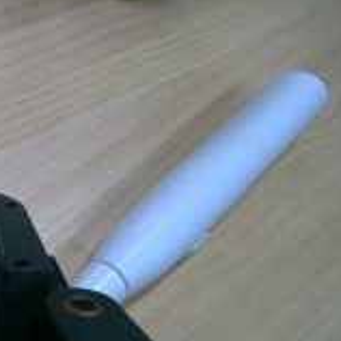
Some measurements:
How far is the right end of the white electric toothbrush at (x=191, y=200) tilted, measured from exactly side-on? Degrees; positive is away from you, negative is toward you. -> 47
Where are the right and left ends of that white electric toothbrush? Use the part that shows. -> (x=318, y=77) and (x=88, y=299)
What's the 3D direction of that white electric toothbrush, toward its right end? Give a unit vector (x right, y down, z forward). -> (0.51, -0.51, 0.70)
